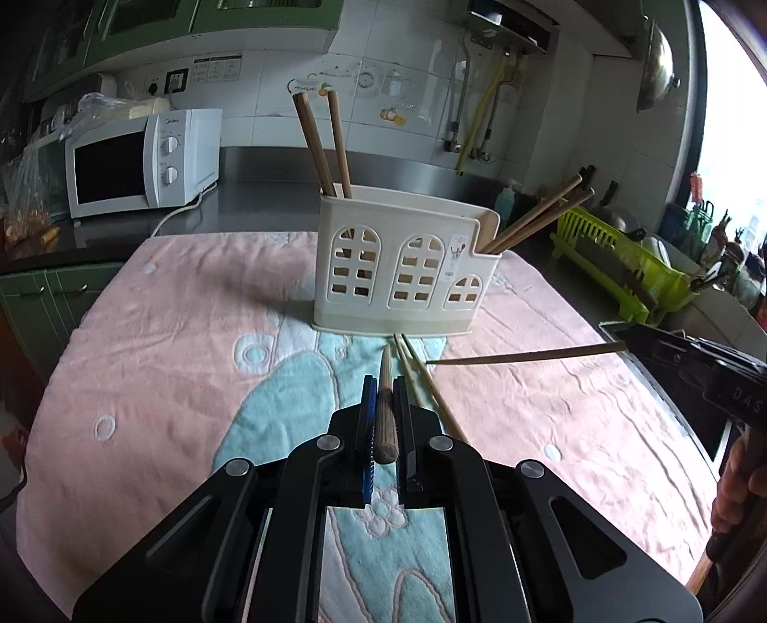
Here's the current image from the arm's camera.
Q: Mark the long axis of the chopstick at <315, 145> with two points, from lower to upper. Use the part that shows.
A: <332, 197> and <298, 92>
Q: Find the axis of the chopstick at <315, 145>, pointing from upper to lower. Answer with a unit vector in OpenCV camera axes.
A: (0.16, 0.57, 0.80)
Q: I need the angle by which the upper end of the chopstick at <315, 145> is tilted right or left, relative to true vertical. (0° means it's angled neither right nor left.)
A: Left by 24 deg
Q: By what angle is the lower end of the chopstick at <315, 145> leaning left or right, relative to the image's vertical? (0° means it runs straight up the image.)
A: Right by 18 deg
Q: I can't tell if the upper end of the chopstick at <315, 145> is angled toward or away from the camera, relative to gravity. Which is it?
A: Toward the camera
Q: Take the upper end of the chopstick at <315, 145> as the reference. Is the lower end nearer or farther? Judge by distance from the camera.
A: Farther
